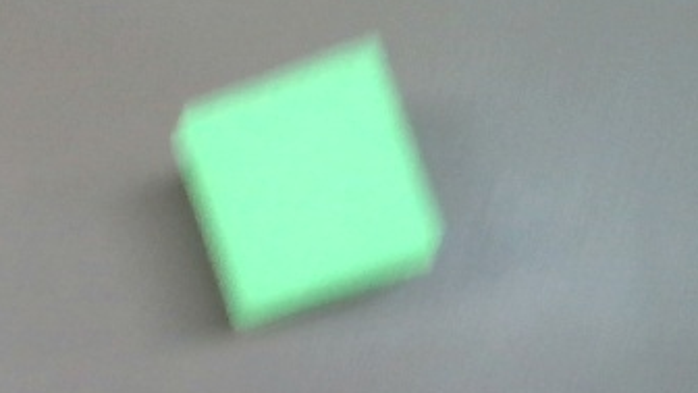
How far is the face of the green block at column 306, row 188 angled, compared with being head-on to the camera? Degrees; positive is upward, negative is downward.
11
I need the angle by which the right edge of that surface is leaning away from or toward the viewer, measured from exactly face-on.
2 degrees away from the viewer
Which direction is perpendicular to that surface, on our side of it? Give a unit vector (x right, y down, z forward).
[0.08, -0.18, -0.98]
